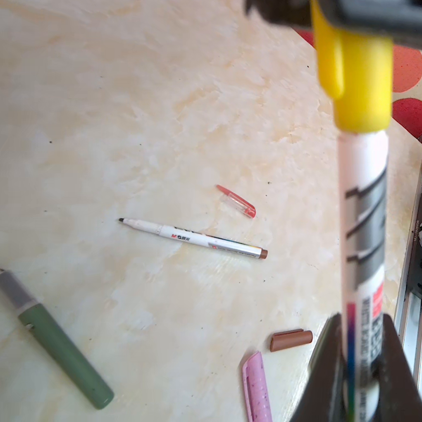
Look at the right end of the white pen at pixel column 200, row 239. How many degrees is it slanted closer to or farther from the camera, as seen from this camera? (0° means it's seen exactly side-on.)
farther by 2°
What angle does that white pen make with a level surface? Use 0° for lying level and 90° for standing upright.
0°
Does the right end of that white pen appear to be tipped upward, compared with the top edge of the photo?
no
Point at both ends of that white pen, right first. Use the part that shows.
column 267, row 254 and column 118, row 220
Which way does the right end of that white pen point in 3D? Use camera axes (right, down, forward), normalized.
[0.95, 0.31, 0.03]
